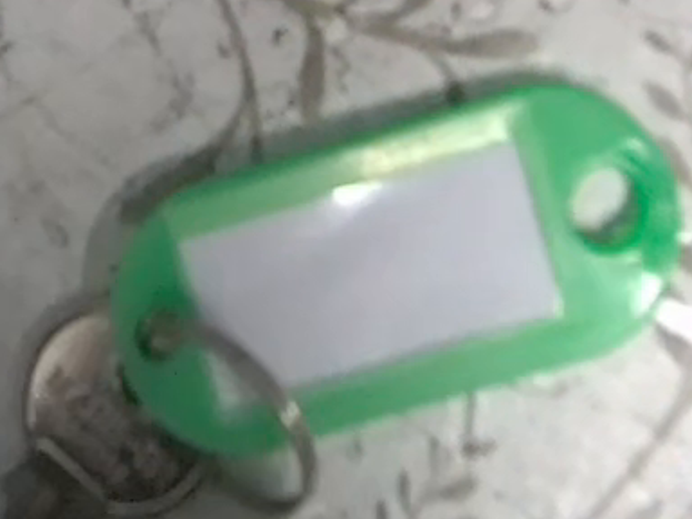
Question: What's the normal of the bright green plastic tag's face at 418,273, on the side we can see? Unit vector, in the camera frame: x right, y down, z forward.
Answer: x=0.11, y=0.27, z=-0.96

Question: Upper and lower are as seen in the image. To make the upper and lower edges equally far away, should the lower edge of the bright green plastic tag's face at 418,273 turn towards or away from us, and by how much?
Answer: turn it towards us by 16 degrees

